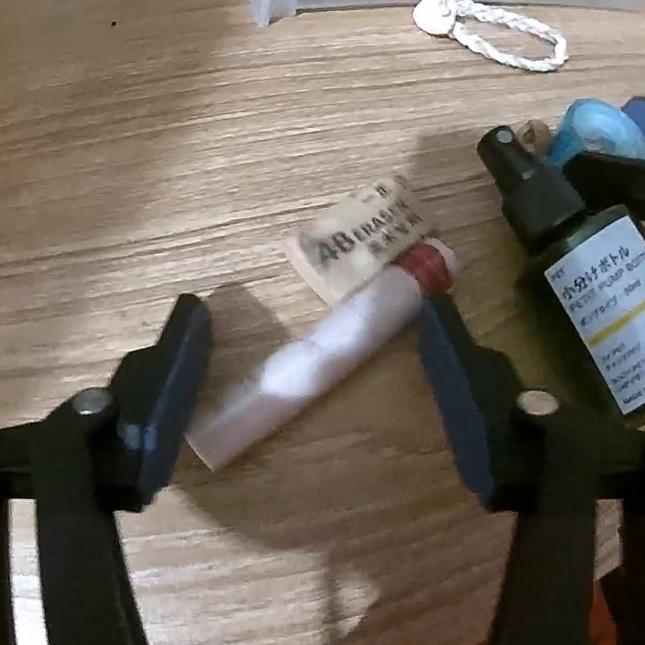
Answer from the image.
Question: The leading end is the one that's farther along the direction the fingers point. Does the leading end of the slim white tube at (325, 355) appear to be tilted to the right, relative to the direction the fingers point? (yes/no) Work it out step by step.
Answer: Ends: right (446, 245); left (198, 456)
Axis, left to right (right, down, forward): [0.74, -0.63, 0.25]
Fingers: [-0.03, -0.52, 0.85]
Result: yes

